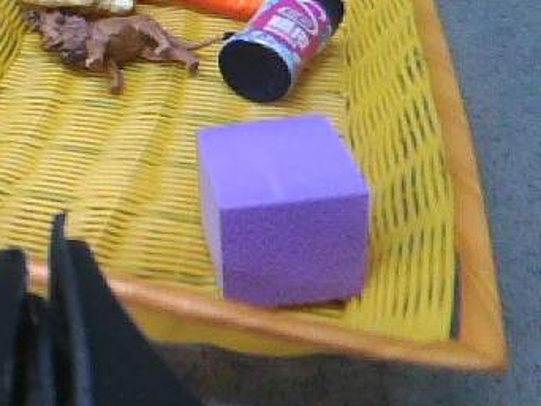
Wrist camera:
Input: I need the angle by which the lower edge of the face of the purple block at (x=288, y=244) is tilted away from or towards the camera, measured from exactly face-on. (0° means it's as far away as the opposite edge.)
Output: Away by 43°
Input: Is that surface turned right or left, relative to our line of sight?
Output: Right
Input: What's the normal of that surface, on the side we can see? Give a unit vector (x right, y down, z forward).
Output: [0.17, 0.63, -0.76]
